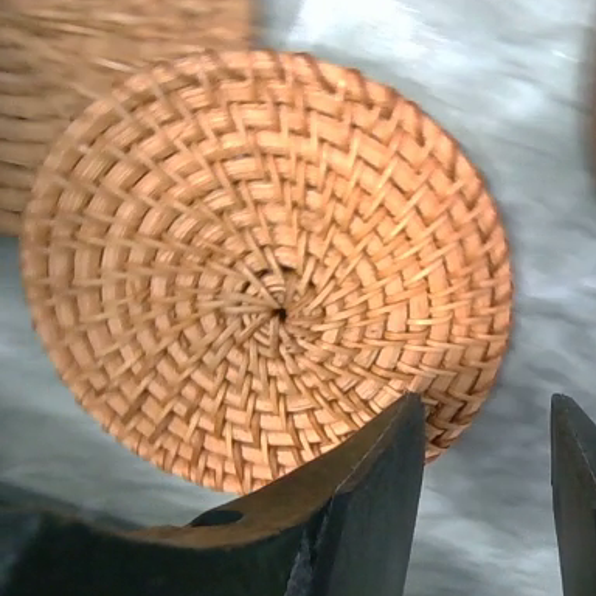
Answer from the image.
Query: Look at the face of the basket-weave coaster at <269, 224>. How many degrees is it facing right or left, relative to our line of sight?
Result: left by 15 degrees
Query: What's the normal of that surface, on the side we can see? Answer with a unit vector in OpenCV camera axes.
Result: x=-0.21, y=0.20, z=-0.96
